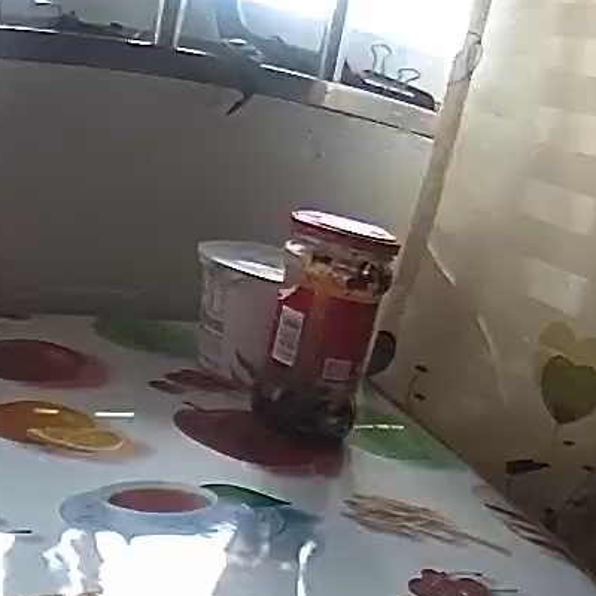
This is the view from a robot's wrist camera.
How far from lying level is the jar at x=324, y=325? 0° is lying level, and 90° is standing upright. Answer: 88 deg
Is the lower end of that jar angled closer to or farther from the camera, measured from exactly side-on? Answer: Farther
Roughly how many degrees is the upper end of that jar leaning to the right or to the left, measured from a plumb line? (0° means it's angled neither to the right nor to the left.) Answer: 2 deg left
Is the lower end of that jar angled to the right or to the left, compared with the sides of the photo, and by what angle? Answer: 12 deg left
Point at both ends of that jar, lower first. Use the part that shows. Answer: x=299, y=434 and x=346, y=216
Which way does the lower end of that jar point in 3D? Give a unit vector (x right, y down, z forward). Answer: (-0.21, 0.96, 0.21)
